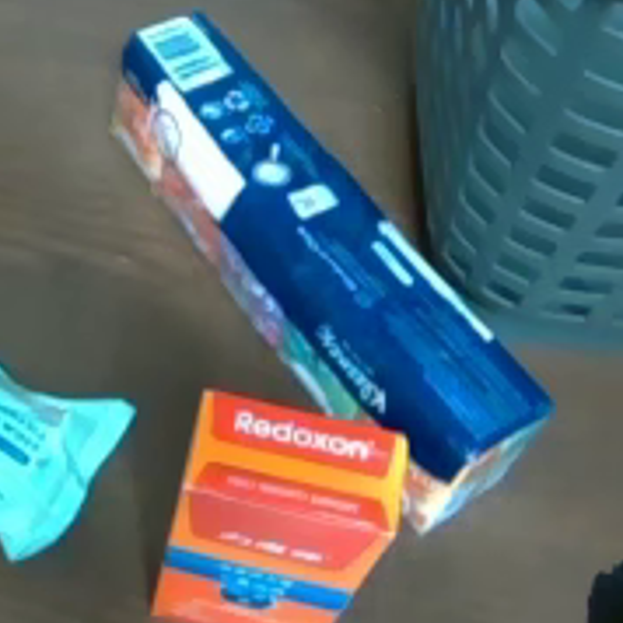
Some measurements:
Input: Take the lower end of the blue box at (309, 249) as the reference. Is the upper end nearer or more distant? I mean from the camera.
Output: More distant.
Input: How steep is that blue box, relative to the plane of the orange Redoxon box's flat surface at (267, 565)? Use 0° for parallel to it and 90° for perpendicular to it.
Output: 43°.
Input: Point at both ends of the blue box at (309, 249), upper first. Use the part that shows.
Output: (124, 45) and (510, 471)
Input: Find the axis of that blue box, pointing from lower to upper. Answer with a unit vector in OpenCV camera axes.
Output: (-0.60, -0.71, 0.37)
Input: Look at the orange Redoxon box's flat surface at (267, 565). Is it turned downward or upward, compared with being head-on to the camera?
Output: Down.
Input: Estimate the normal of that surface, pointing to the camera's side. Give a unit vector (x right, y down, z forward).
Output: (-0.16, 0.82, -0.56)
